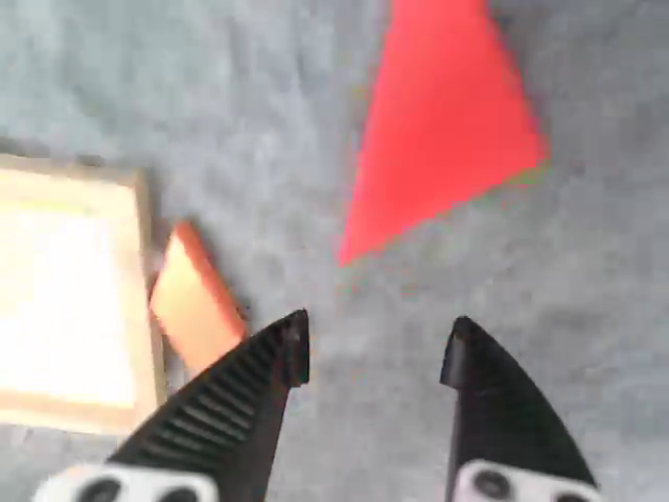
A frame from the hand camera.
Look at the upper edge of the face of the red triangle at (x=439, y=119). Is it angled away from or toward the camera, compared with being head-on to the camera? toward
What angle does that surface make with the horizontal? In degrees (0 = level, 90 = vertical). 1 degree
